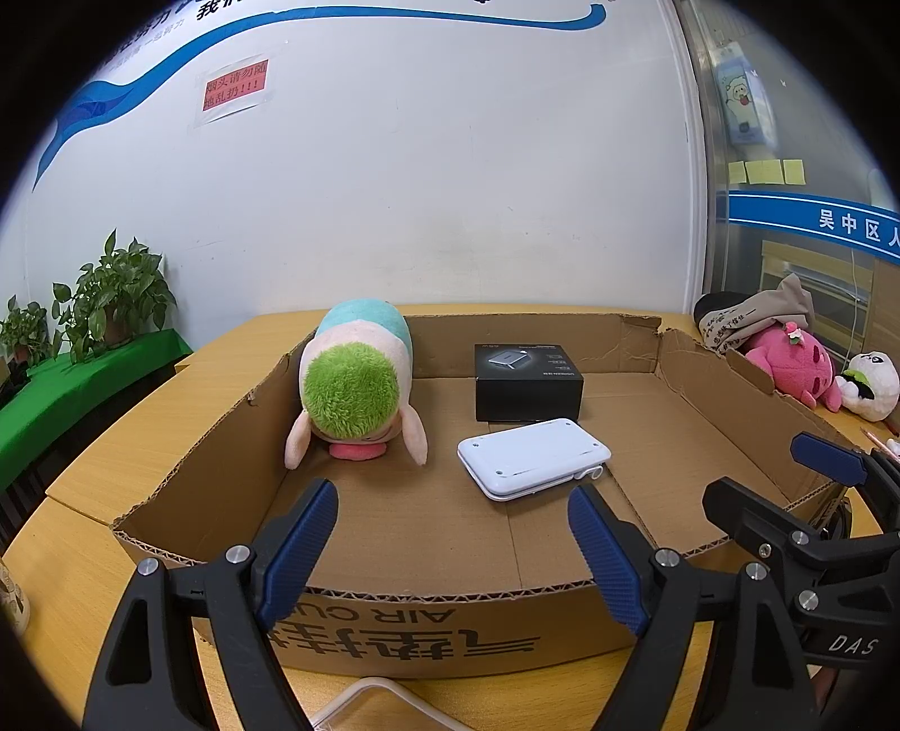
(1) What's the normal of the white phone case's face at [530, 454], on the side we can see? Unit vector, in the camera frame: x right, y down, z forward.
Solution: (0.02, -0.93, -0.37)
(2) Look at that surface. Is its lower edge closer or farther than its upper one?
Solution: closer
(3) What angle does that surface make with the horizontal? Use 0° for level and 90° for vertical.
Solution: 2 deg
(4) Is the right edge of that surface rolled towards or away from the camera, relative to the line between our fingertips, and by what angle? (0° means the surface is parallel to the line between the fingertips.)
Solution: 1 deg away from the camera
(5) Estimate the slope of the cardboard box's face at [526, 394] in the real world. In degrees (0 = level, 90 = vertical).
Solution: 87 deg
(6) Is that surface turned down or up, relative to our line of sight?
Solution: down
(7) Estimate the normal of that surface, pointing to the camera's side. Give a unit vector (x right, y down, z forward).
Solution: (-0.06, 0.31, -0.95)
